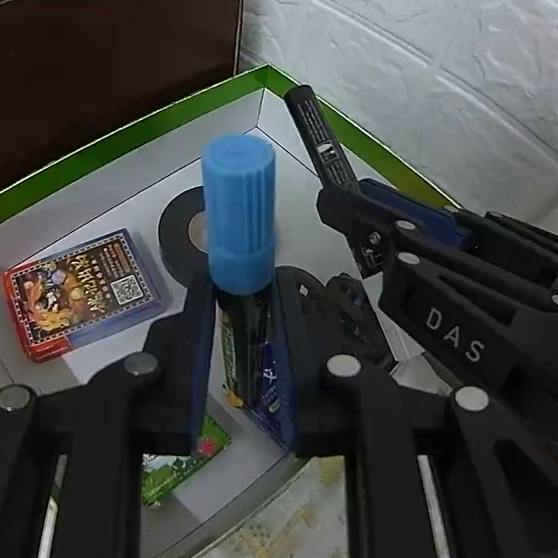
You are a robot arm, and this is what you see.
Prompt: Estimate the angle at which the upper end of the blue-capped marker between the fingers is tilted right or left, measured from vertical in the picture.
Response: Left by 2 deg.

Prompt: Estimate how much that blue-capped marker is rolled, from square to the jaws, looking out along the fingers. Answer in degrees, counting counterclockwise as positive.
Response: 2

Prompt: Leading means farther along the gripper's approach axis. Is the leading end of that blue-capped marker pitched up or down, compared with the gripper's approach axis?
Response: Down.

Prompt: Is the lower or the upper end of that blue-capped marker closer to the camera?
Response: Upper.

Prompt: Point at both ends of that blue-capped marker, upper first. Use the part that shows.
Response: (237, 134) and (245, 406)

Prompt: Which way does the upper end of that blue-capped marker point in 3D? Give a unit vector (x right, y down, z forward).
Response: [0.03, -0.71, -0.70]

